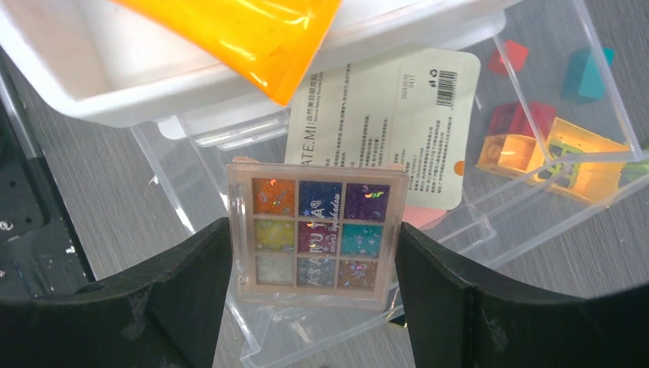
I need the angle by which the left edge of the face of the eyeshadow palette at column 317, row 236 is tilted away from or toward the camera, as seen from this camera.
Away by 2°
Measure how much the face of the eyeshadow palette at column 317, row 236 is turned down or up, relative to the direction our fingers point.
Up by 24°
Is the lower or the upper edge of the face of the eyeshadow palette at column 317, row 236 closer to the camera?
Upper
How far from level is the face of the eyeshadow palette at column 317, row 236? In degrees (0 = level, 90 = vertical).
22°
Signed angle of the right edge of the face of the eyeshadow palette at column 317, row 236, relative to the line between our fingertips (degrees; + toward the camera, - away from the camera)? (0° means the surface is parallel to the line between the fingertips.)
1
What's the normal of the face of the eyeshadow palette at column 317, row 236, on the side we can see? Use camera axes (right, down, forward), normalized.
[-0.01, 0.42, -0.91]
